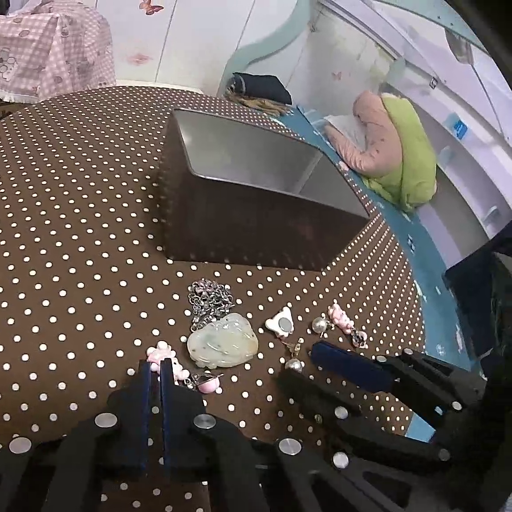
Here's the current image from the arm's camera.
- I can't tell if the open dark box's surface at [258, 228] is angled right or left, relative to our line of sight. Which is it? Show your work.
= Normal (right, down, forward): [0.25, 0.79, -0.55]
Result: Right.
